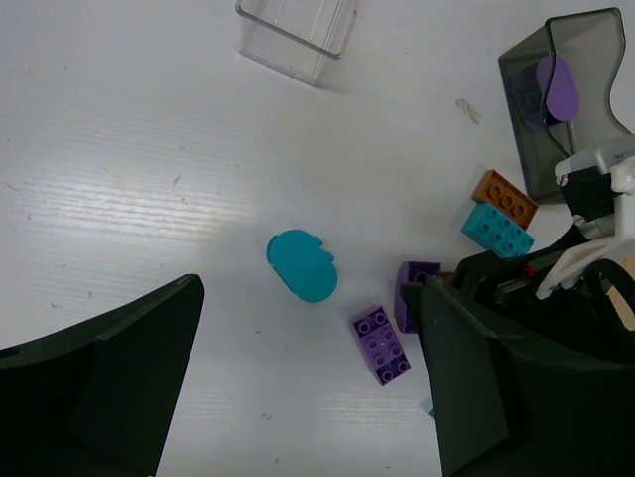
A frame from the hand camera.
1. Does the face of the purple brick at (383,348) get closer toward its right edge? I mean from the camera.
No.
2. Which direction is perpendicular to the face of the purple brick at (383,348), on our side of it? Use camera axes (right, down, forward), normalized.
[0.19, -0.03, -0.98]
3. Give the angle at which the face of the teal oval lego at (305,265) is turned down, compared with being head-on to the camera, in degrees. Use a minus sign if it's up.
4
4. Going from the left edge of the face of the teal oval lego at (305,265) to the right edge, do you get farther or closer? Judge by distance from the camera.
Farther.
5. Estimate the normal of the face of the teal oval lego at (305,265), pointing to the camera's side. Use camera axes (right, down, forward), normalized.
[0.24, 0.01, -0.97]
